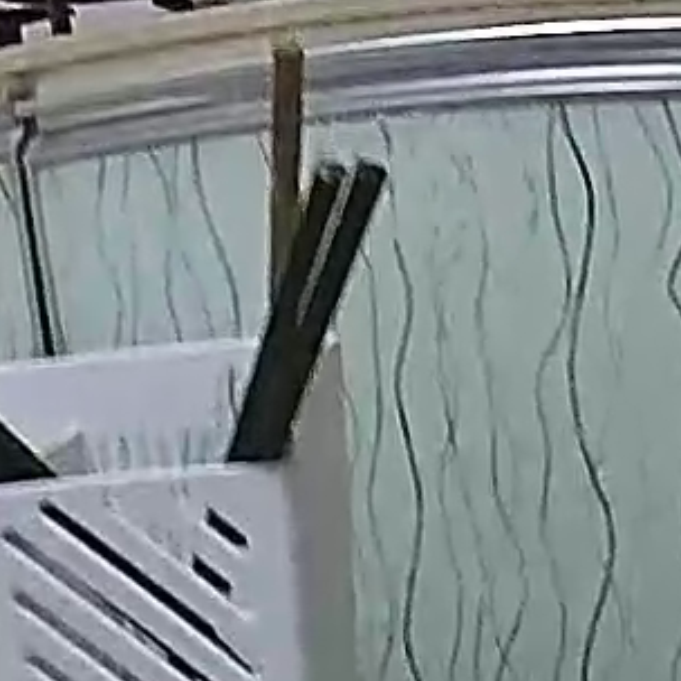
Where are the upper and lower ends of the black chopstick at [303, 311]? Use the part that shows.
[357, 156] and [249, 467]

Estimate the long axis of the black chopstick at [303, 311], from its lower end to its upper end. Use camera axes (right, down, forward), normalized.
x=0.28, y=-0.75, z=-0.61

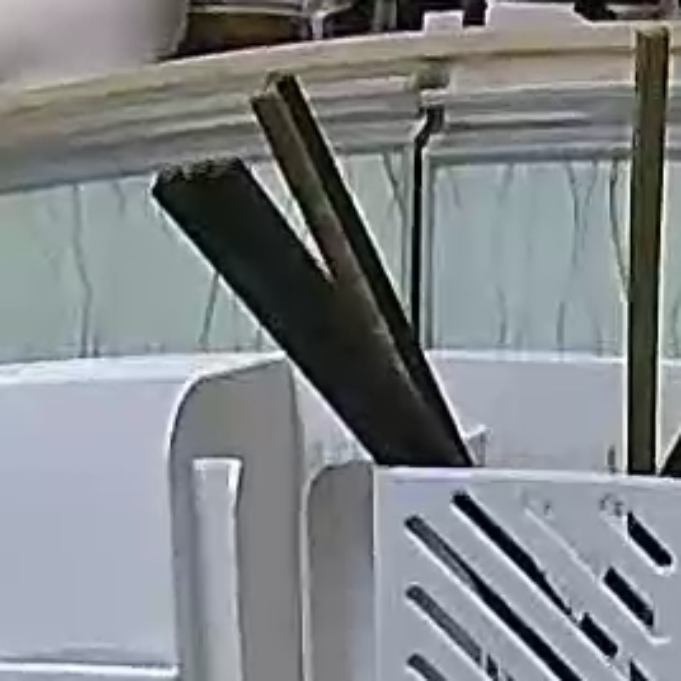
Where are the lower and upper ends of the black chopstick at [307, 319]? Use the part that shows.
[434, 481] and [179, 161]

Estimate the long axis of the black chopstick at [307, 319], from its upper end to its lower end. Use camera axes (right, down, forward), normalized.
x=0.58, y=0.76, z=0.29

